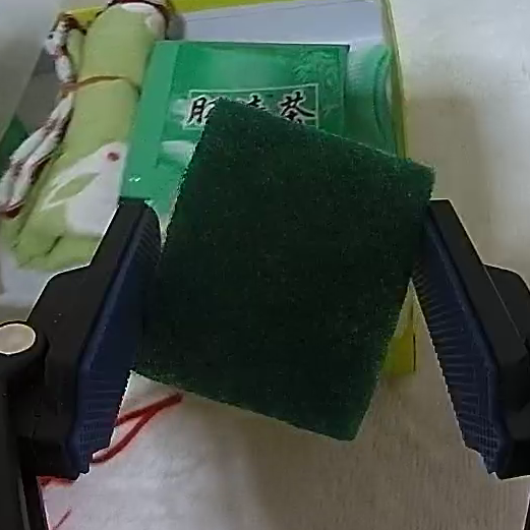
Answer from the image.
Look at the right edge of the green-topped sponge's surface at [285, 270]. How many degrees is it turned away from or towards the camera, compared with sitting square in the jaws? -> 2 degrees towards.
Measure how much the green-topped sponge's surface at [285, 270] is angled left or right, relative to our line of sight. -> 1 degree left.
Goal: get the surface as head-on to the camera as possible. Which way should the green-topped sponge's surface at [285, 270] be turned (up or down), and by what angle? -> Turn it 1 degree up.
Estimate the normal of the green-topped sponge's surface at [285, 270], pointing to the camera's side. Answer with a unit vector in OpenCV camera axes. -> [-0.05, 0.00, -1.00]
